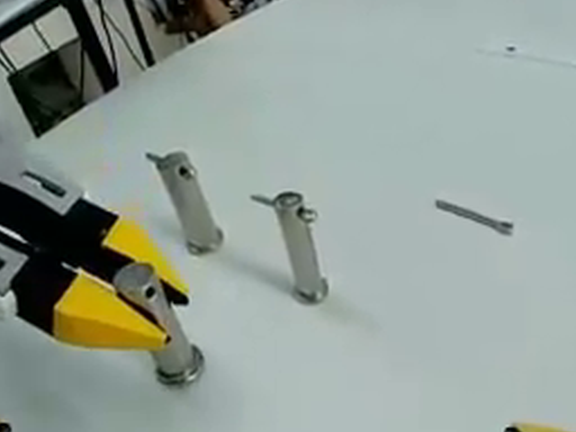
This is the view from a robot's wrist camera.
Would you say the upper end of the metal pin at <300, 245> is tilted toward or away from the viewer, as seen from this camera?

toward

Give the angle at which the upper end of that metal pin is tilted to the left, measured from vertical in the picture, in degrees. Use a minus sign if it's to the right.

13

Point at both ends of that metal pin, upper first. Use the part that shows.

<287, 187> and <313, 302>

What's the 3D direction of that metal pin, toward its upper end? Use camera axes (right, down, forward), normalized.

x=-0.19, y=-0.77, z=-0.61

